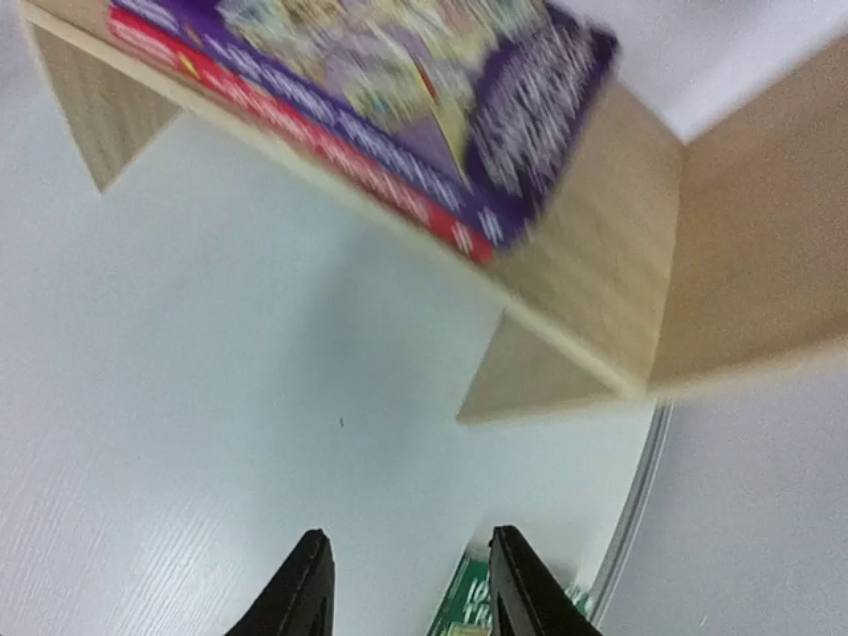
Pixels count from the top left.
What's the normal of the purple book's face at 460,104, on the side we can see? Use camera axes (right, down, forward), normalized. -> [0.26, -0.14, -0.95]
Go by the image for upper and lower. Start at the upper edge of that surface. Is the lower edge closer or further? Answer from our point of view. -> closer
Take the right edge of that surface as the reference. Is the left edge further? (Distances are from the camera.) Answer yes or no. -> no
